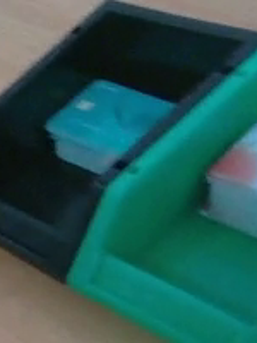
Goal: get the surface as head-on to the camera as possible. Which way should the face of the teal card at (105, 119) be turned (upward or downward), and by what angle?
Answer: Turn it down by 48°.
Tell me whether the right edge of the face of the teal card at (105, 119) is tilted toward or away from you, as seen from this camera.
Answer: Toward.
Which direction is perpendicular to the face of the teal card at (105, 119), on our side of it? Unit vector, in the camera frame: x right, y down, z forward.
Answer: x=-0.08, y=-0.69, z=-0.72
